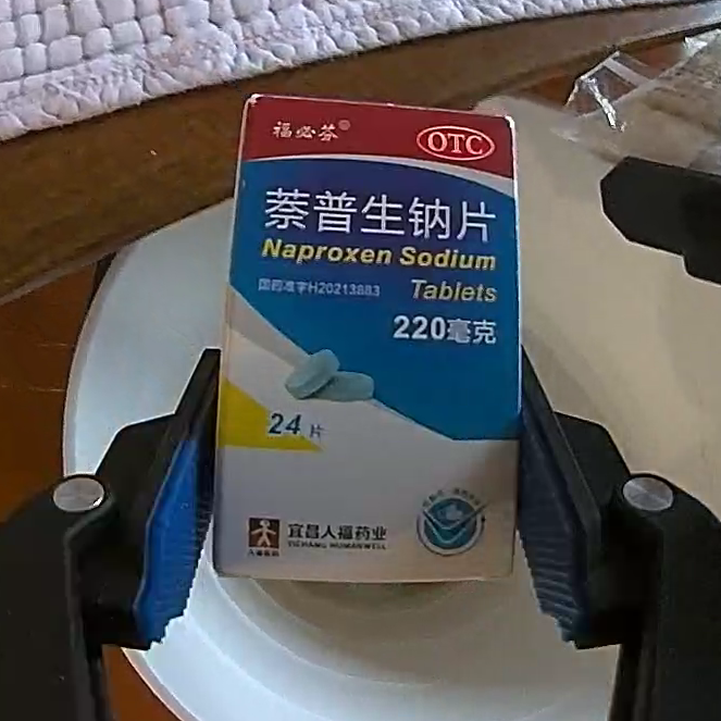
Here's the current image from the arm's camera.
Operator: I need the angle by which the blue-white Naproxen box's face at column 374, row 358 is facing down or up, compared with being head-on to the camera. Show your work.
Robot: Normal (right, down, forward): x=0.10, y=-0.07, z=-0.99
Result: up by 4 degrees
